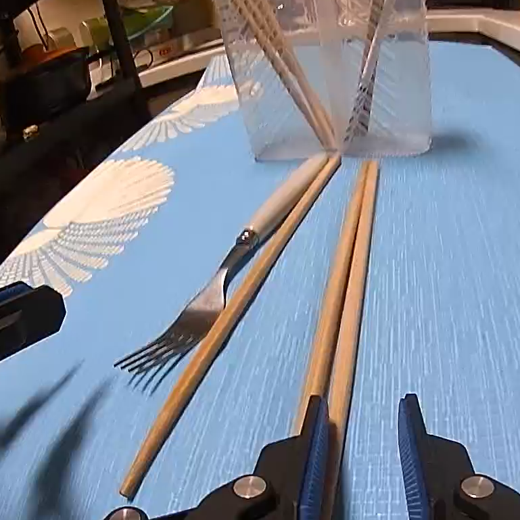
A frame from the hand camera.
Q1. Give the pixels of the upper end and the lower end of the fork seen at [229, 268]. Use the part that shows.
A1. [322, 152] and [146, 390]

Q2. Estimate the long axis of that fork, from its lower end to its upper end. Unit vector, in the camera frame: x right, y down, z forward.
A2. (0.48, -0.67, 0.57)

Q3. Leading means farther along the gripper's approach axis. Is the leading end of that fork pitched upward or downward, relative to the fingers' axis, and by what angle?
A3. 37 deg upward

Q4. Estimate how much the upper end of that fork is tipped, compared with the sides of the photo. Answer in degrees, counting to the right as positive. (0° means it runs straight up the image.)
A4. 37

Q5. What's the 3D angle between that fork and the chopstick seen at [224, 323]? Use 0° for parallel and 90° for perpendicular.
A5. 7 deg

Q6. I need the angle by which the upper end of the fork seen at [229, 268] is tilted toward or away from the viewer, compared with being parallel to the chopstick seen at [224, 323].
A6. 7 deg toward the viewer

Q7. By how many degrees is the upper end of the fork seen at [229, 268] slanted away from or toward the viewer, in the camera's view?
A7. 36 deg away from the viewer

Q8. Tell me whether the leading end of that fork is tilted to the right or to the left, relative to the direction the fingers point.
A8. To the right

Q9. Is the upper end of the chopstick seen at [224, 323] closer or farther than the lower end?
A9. Farther

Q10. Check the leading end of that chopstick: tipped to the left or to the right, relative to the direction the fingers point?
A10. To the right

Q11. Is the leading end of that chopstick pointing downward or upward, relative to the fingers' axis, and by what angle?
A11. 31 deg upward

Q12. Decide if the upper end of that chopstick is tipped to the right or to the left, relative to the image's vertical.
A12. To the right

